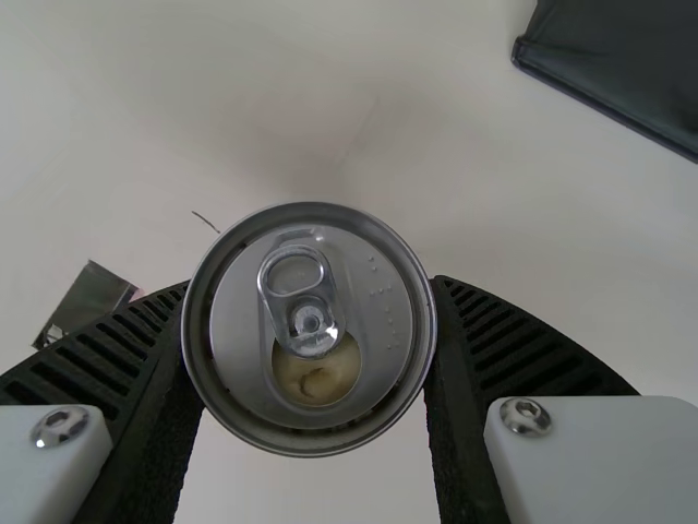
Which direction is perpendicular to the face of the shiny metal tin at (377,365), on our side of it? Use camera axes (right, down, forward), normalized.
x=0.06, y=-0.18, z=-0.98
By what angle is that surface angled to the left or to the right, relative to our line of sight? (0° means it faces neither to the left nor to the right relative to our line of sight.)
7 deg to the right.
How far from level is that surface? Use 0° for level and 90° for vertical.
4 deg.
